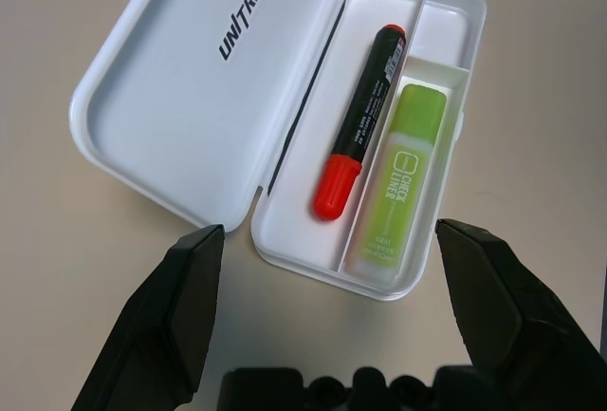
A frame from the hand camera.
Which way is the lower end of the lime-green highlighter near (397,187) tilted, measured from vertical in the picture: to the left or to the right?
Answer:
Left.
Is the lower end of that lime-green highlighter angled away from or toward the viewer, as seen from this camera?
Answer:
Toward.
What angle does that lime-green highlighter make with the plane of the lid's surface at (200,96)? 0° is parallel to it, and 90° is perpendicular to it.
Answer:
1°.
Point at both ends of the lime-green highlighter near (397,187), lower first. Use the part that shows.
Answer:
(370,282) and (425,86)
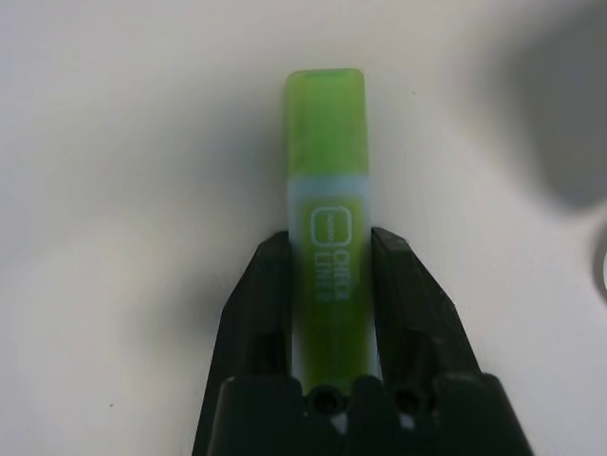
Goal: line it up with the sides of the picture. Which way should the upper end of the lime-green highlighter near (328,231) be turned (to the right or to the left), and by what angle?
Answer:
Turn it 1° right.
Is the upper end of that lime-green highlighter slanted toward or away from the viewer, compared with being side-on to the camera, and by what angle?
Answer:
7° away.
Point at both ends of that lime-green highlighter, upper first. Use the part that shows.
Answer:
(324,70) and (332,393)
